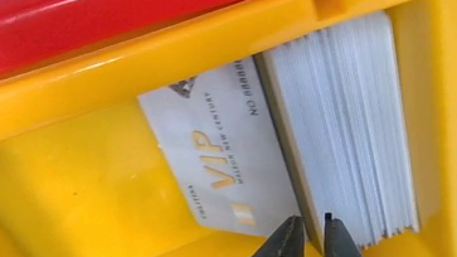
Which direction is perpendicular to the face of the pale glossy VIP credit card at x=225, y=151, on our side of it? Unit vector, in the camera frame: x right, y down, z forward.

[-0.48, 0.55, -0.69]

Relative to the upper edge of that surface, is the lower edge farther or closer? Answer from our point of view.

Farther.

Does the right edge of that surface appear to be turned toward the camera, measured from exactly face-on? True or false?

True.

